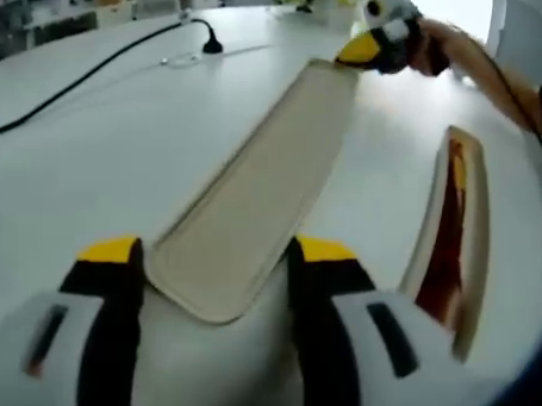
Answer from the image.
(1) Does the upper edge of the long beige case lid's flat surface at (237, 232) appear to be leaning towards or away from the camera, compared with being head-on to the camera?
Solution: away from the camera
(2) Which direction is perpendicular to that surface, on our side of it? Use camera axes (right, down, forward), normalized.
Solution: [0.15, -0.60, -0.78]
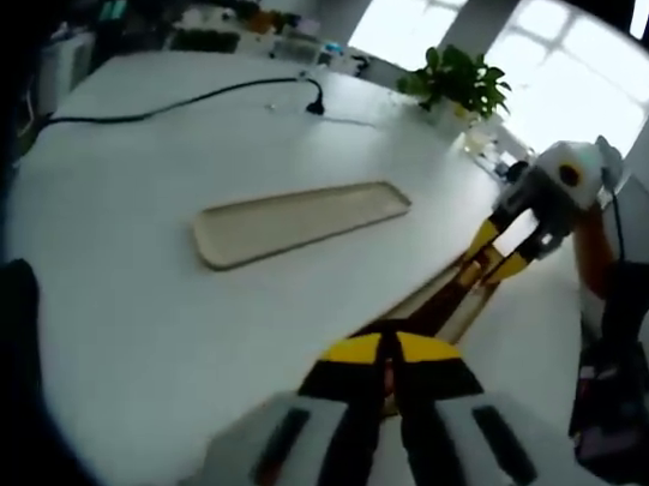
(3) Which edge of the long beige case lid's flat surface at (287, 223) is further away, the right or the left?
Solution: the right edge
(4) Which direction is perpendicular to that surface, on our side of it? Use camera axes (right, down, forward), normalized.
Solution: [0.29, -0.67, -0.68]
